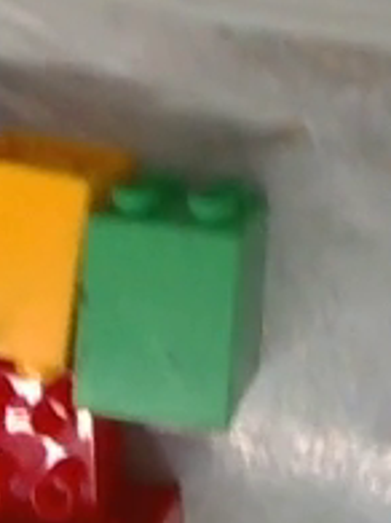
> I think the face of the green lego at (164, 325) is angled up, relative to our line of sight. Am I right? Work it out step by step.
Normal (right, down, forward): [-0.24, 0.24, -0.94]
Result: No.
